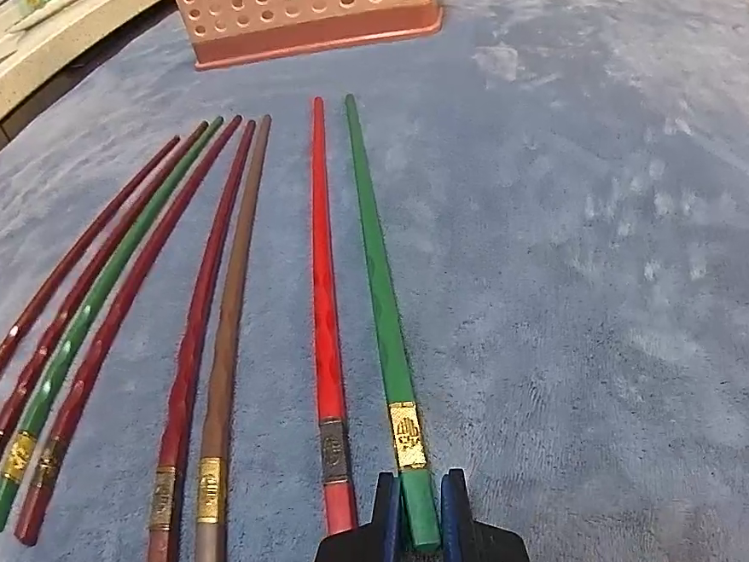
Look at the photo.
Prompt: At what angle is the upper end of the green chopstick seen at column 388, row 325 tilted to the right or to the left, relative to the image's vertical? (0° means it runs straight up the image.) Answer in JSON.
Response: {"direction": "left", "degrees": 10}

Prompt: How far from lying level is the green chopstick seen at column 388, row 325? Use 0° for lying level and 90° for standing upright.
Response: 1 deg

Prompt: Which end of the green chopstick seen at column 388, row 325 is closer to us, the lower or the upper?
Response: lower

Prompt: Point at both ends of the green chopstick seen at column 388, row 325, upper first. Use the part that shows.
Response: column 350, row 95 and column 429, row 555

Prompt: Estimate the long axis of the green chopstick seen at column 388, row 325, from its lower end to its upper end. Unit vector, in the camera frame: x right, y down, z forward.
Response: (-0.11, -0.70, 0.71)

